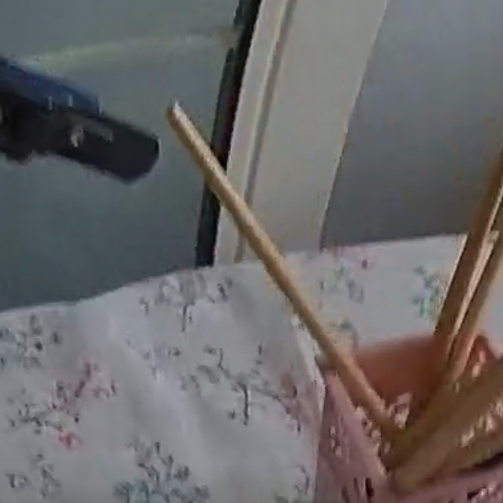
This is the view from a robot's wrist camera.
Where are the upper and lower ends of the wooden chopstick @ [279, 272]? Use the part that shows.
[171, 105] and [394, 438]
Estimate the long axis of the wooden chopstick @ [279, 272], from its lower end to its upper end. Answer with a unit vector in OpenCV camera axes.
x=-0.53, y=-0.74, z=-0.40
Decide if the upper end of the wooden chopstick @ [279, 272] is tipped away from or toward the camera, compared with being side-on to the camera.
toward the camera
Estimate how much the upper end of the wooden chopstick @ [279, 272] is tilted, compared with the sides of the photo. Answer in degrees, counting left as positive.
34
